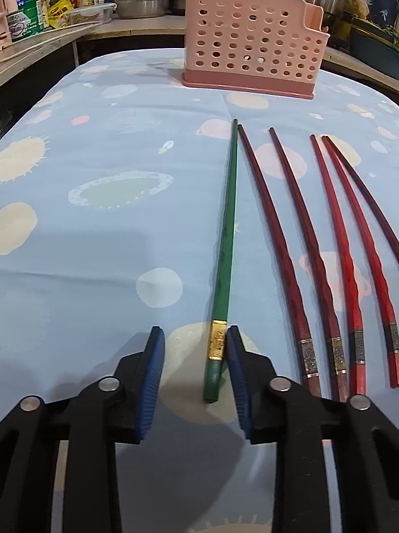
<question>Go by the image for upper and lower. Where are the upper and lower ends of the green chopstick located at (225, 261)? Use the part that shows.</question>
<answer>(235, 119) and (209, 403)</answer>
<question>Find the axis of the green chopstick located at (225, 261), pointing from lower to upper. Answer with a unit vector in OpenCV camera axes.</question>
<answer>(0.13, -0.85, 0.51)</answer>
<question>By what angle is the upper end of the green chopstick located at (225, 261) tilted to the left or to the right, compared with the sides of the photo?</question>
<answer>5° right</answer>
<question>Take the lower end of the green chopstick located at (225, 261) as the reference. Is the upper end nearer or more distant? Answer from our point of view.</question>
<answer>more distant</answer>
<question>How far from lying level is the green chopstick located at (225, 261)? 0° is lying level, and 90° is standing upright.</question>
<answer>0°</answer>
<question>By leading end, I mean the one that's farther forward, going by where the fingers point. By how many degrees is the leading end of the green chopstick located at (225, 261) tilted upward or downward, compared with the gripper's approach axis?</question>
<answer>43° up</answer>
